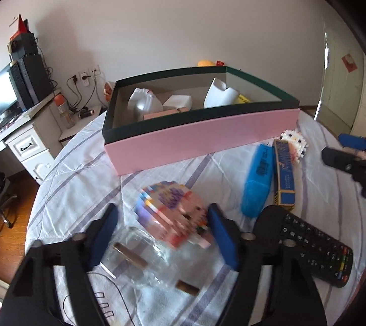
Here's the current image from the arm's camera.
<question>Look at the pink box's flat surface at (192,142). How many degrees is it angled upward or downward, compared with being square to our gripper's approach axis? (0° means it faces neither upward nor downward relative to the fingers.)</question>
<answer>27 degrees down</answer>
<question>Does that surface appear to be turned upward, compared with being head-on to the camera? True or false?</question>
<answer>False</answer>
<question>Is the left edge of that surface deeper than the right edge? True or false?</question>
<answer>False</answer>
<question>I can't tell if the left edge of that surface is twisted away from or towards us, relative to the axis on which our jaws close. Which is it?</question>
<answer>Towards</answer>
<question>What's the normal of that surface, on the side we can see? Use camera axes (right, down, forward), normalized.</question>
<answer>[0.29, 0.66, -0.70]</answer>
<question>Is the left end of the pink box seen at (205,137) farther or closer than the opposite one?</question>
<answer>Closer</answer>
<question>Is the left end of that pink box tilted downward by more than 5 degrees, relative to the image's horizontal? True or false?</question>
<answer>True</answer>
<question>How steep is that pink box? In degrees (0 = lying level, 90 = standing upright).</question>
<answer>2 degrees</answer>
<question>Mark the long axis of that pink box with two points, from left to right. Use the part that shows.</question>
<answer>(108,162) and (301,117)</answer>
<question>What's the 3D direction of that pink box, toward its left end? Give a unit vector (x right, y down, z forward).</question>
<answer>[-0.95, 0.26, -0.16]</answer>
